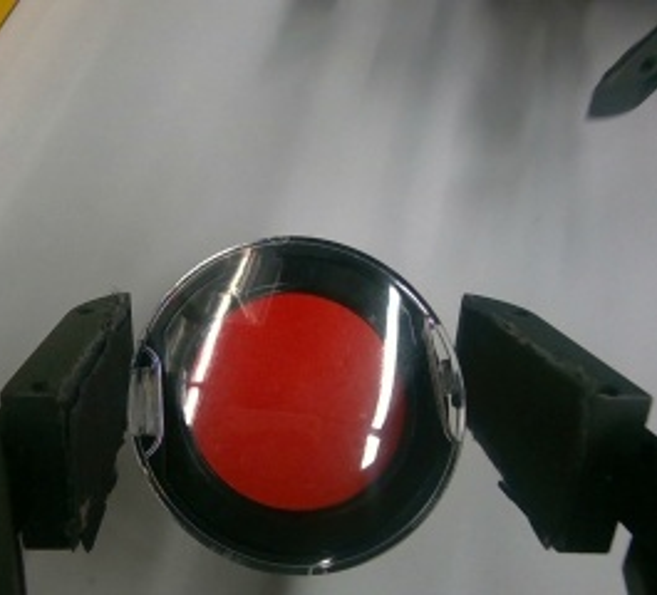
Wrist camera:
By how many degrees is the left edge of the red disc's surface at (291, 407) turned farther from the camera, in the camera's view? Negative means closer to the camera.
-5

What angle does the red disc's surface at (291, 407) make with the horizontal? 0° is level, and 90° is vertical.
5°

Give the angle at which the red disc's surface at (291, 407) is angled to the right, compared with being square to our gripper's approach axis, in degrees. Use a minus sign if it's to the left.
1

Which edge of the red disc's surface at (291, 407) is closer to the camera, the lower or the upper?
the lower edge

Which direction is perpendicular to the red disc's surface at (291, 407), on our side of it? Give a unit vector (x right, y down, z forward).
[0.15, -0.34, -0.93]

